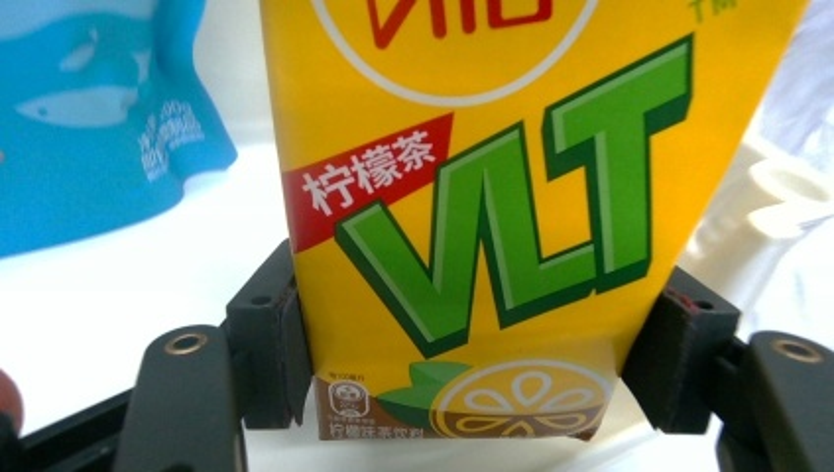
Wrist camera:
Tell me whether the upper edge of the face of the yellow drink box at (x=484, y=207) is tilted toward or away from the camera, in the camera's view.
Toward the camera
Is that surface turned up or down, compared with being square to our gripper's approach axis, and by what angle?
Down by 15°
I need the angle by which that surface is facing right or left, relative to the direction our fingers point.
Left by 2°
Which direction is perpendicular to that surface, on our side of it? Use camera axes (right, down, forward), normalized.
[-0.03, 0.54, -0.84]
